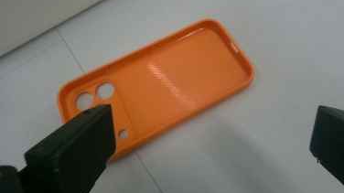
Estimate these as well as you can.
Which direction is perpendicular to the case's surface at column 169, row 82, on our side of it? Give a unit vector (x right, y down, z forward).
x=-0.16, y=-0.36, z=-0.92
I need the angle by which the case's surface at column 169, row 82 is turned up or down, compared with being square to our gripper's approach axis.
38 deg up
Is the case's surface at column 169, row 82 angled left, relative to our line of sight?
yes
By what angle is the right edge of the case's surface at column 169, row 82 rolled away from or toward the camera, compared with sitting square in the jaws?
4 deg toward the camera
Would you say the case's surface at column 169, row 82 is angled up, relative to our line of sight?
yes
